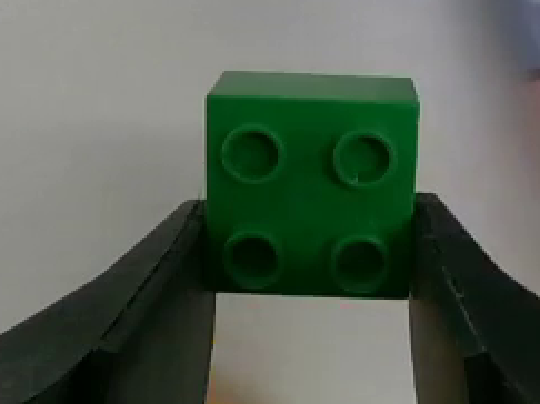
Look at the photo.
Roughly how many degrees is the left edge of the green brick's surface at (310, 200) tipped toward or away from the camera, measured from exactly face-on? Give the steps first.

Normal (right, down, forward): (-0.09, 0.28, -0.96)
Result: 3° away

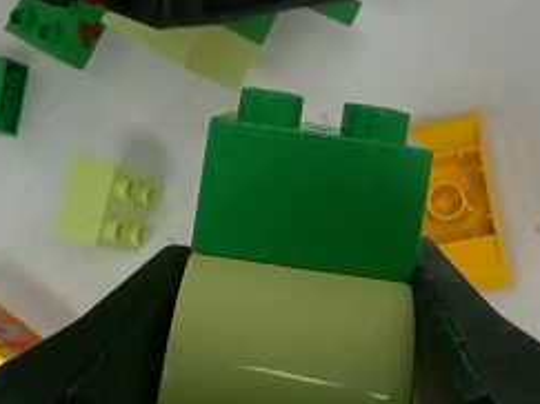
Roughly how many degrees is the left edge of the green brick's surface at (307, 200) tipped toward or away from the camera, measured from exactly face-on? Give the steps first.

Normal (right, down, forward): (-0.08, -0.09, -0.99)
Result: 2° away

